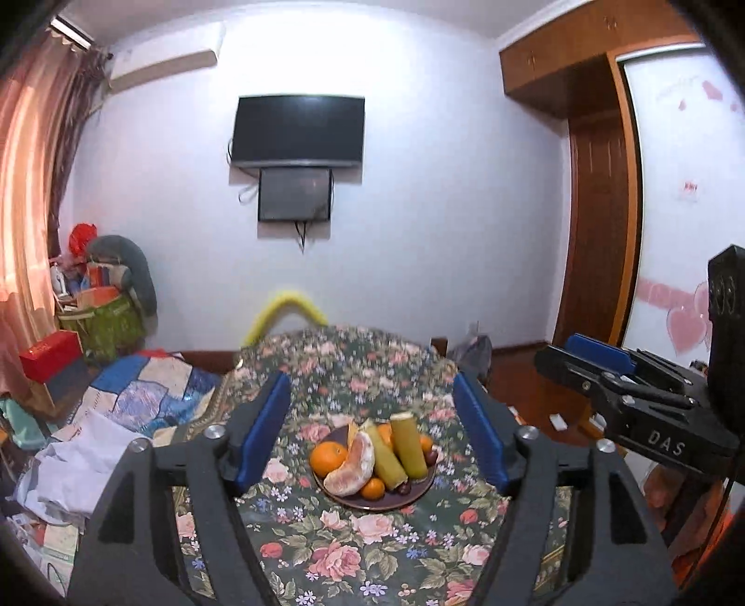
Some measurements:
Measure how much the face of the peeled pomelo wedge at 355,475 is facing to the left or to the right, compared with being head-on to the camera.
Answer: 20 degrees left
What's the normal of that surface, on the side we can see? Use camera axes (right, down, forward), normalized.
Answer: x=-0.29, y=-0.54, z=-0.79
